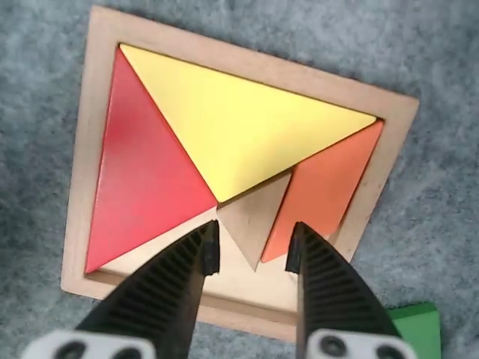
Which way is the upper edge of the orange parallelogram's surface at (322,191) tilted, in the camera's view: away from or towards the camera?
Towards.
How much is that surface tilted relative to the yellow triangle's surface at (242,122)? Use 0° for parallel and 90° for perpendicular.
0°.
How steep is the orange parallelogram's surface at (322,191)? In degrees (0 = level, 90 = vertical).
1°.
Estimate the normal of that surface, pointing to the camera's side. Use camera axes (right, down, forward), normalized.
(0.00, 0.35, -0.94)
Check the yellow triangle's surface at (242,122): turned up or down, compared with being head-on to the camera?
Down.
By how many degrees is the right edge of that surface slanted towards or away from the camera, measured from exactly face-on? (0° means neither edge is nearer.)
0°.
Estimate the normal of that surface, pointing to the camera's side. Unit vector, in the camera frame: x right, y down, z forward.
(0.00, 0.35, -0.94)
